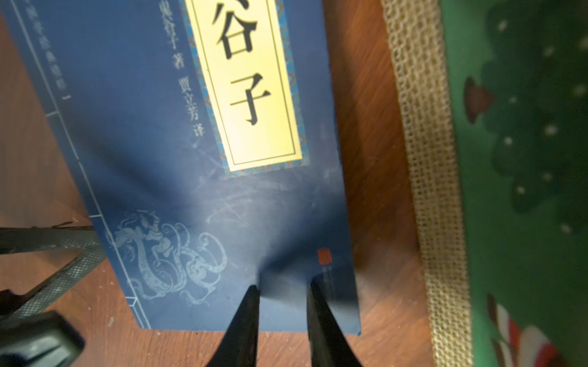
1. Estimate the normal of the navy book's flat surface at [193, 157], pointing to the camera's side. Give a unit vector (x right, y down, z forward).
[-0.14, 0.29, -0.95]
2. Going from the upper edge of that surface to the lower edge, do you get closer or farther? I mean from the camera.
Farther.
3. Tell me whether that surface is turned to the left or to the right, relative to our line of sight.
Left.
